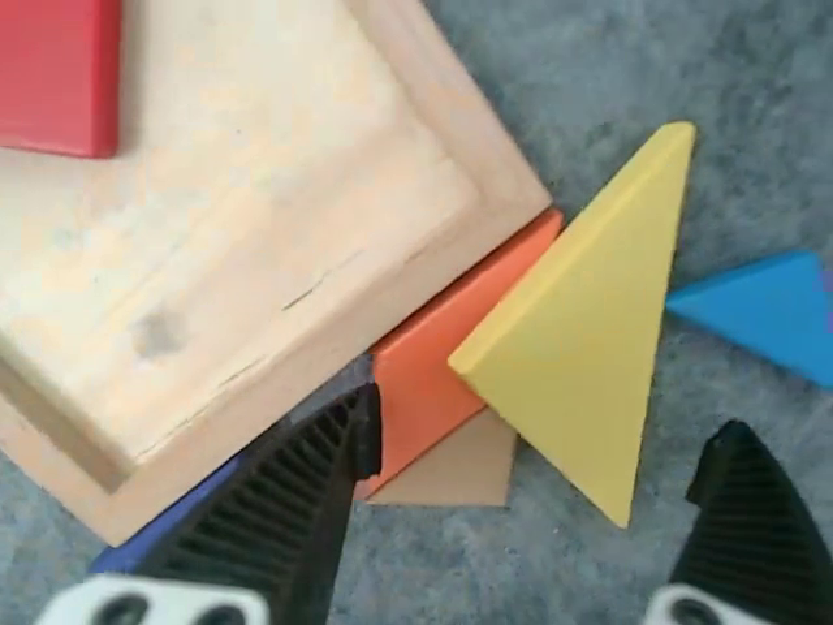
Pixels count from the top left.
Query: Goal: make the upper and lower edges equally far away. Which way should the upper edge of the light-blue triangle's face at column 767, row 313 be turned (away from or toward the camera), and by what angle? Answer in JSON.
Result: {"turn": "away", "degrees": 17}
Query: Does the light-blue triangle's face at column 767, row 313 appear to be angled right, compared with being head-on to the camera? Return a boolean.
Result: True
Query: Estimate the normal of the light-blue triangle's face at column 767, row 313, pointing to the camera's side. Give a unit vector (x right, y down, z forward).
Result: [0.08, 0.25, -0.97]
